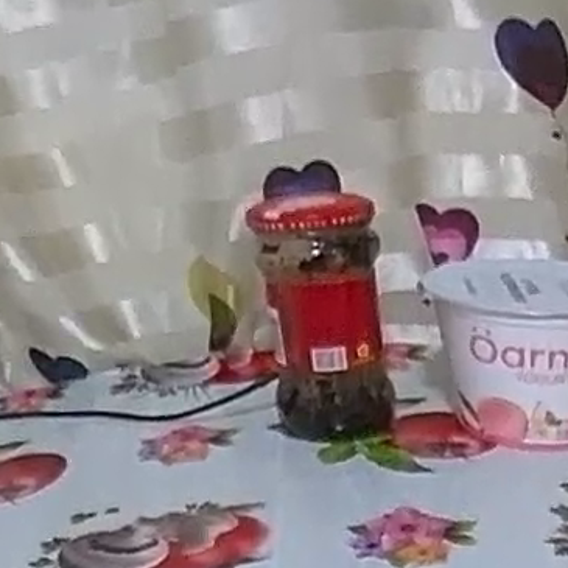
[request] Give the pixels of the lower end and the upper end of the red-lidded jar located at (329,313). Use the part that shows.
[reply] (345,437) and (311,191)
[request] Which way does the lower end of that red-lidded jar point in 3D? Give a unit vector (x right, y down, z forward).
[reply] (0.13, 0.96, 0.26)
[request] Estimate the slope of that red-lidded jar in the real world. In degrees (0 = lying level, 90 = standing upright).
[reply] 89 degrees.
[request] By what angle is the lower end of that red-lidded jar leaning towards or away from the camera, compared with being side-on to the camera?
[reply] 17 degrees away from the camera.
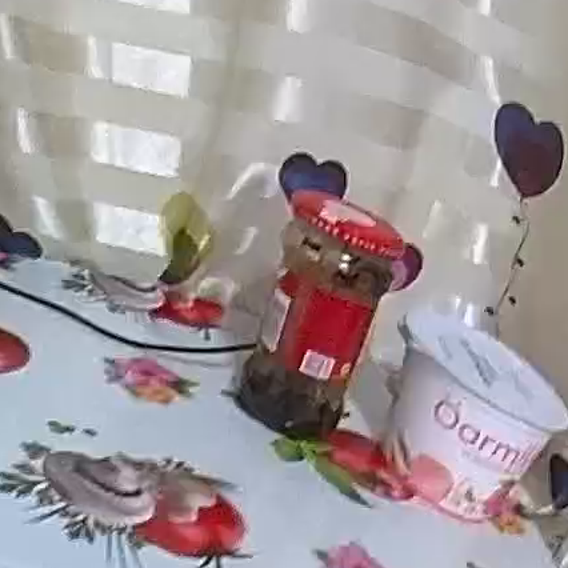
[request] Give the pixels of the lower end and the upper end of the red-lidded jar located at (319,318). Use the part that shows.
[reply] (280,431) and (353,204)
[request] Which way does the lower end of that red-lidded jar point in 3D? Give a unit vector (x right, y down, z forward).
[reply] (-0.31, 0.90, 0.32)
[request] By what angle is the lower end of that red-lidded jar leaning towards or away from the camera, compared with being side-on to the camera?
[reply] 20 degrees away from the camera.
